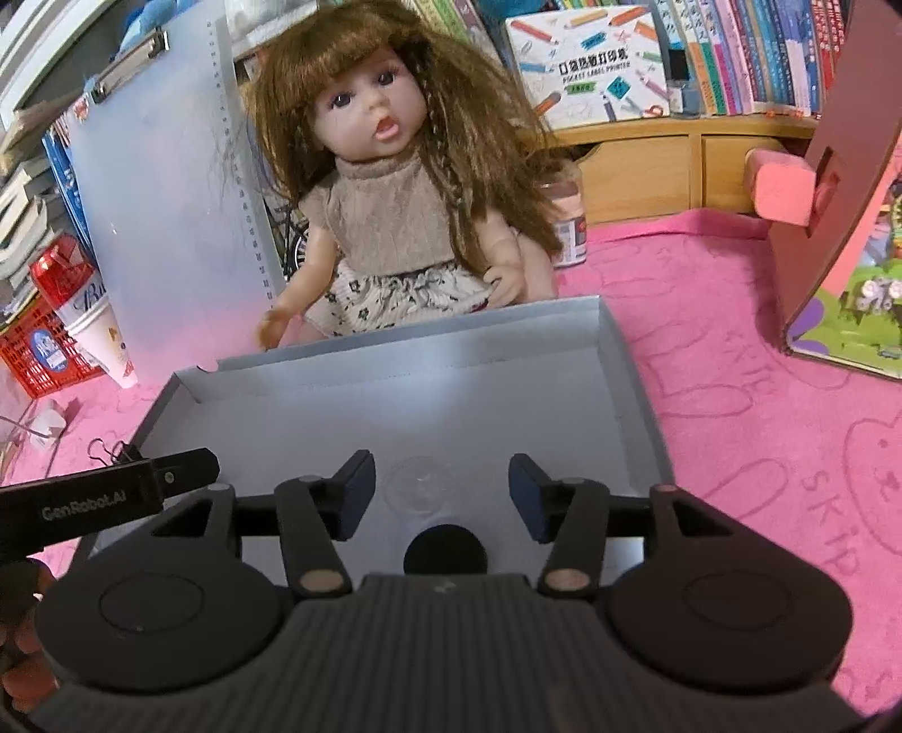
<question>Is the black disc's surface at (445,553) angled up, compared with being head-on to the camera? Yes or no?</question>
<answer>yes</answer>
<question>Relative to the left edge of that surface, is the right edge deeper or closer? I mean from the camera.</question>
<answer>closer</answer>
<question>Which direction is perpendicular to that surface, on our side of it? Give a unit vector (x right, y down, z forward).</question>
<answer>(-0.27, -0.68, -0.68)</answer>
